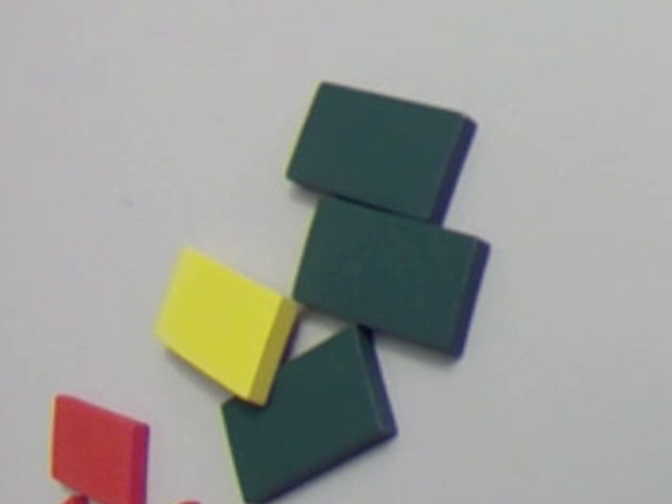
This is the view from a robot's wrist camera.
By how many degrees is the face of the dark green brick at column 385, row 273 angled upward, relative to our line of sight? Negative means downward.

13

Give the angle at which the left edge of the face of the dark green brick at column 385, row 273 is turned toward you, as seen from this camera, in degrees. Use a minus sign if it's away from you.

-35

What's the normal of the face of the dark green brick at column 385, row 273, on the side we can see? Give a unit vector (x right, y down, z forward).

[-0.61, -0.21, -0.76]

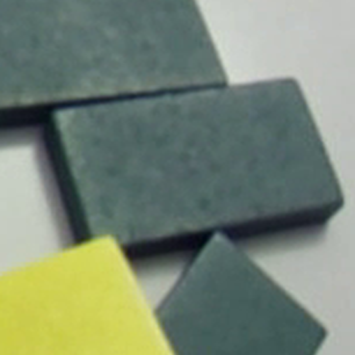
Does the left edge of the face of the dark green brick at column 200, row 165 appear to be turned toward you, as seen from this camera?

Yes

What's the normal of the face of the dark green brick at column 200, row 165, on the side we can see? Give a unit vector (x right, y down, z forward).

[0.36, -0.45, -0.82]

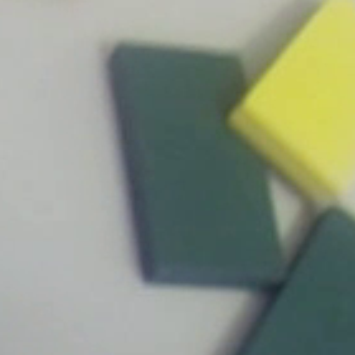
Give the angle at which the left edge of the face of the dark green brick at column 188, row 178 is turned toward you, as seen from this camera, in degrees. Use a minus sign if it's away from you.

21

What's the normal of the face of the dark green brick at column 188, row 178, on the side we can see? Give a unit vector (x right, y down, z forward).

[0.30, -0.48, -0.82]

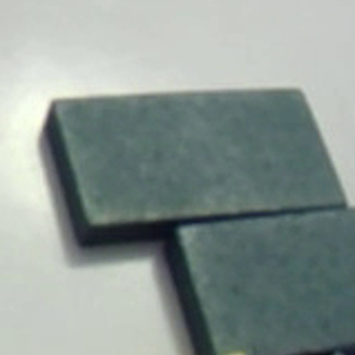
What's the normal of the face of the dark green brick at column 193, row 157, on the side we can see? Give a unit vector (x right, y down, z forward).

[0.32, -0.52, -0.79]

